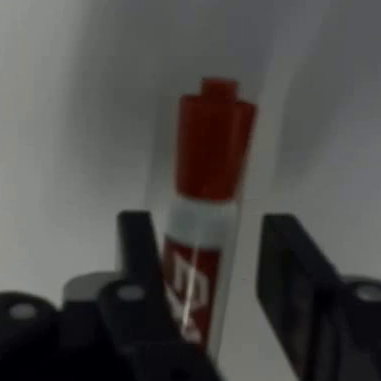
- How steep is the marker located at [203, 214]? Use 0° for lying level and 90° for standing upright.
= 1 degree
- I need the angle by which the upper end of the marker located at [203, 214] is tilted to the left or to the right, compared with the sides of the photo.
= to the right by 5 degrees
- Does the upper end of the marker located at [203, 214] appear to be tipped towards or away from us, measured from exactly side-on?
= towards us
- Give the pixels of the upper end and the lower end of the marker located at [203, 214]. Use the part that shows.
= [215, 78] and [190, 352]
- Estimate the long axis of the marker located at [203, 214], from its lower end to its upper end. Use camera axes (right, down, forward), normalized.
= [0.08, -0.97, -0.24]
